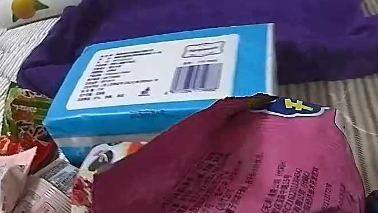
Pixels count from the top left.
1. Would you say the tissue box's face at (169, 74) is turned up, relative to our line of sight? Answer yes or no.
yes
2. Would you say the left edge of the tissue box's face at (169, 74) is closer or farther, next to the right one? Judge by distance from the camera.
farther
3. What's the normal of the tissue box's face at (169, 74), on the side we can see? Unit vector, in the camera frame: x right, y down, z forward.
x=-0.26, y=-0.69, z=-0.67
